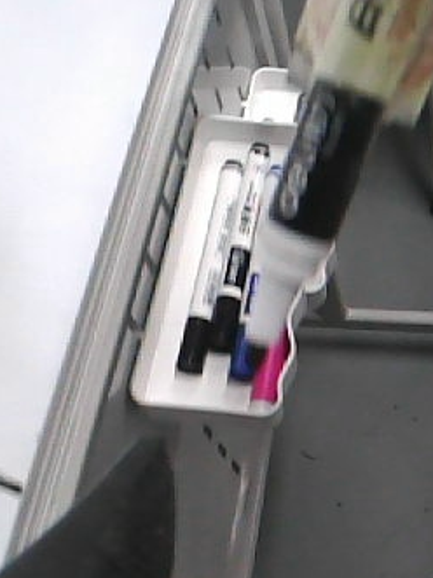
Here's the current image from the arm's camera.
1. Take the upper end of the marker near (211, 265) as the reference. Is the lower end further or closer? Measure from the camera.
closer
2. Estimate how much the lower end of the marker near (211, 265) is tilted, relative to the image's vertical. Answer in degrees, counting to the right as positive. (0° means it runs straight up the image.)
-13
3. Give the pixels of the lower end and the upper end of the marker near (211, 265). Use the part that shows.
(187, 373) and (235, 159)
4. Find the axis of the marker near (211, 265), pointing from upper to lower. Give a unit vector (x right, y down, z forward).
(-0.19, 0.88, -0.44)
